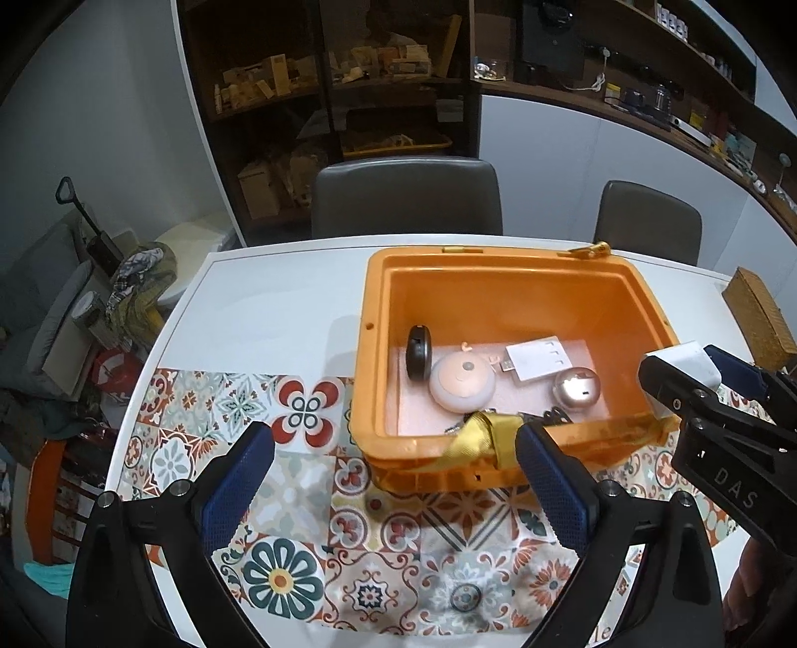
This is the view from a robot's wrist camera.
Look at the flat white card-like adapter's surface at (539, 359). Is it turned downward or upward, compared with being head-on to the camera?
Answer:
up
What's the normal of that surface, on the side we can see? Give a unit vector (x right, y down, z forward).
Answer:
x=-0.06, y=-0.62, z=-0.79
